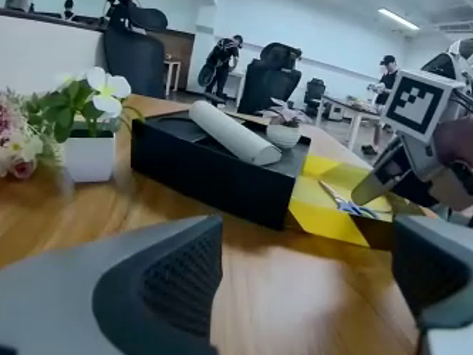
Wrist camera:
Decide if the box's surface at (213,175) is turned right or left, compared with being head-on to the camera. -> Left
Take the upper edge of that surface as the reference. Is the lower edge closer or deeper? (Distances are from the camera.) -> Deeper
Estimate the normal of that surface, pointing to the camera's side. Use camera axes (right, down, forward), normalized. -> (-0.41, 0.38, -0.83)
